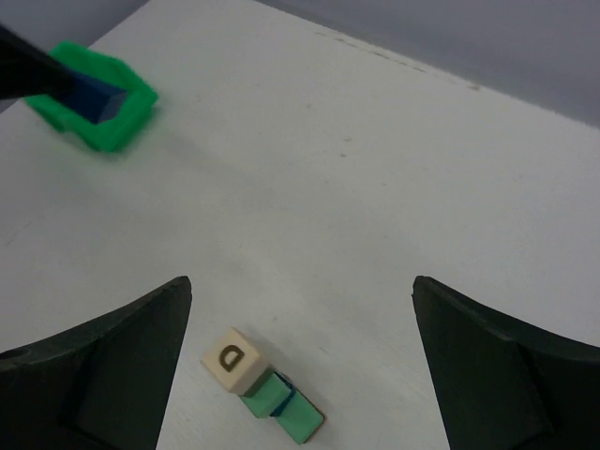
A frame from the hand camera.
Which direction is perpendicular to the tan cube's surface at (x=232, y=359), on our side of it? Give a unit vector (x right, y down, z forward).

(-0.16, -0.43, -0.89)

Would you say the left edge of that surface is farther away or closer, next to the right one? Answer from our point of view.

farther away

